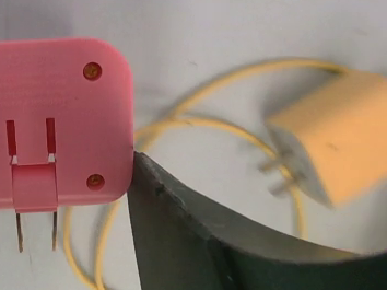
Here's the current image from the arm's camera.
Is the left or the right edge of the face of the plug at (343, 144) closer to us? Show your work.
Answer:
Normal (right, down, forward): [0.41, 0.23, -0.88]
Result: left
